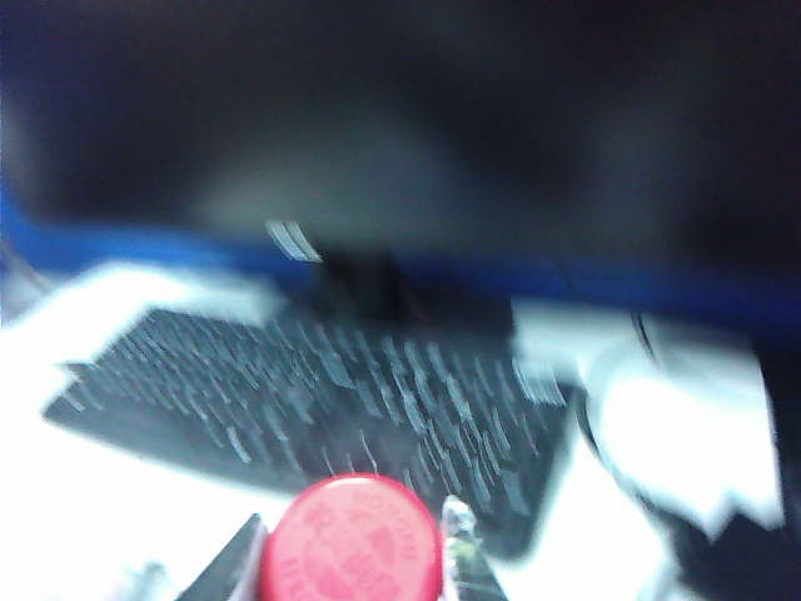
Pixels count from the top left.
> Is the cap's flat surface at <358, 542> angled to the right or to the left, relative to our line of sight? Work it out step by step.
Normal (right, down, forward): (-0.07, -0.77, -0.63)
Result: left
